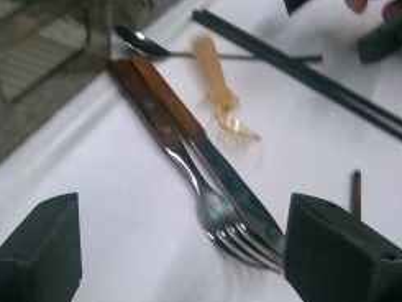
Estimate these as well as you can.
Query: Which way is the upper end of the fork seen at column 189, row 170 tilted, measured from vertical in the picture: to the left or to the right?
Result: left
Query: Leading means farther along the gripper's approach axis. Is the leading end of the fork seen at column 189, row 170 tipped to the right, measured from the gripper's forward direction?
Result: no
